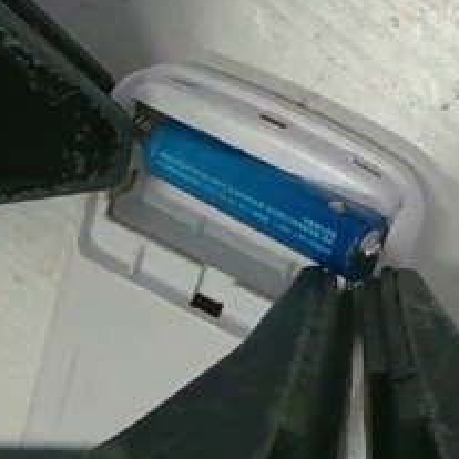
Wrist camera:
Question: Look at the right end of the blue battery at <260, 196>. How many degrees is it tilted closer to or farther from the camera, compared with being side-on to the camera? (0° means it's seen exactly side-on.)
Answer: closer by 18°

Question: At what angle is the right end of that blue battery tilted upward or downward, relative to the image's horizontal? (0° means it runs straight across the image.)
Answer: down by 27°

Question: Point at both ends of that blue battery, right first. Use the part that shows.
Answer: <374, 255> and <143, 135>

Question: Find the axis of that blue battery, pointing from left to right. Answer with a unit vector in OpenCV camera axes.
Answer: (0.83, 0.45, -0.32)

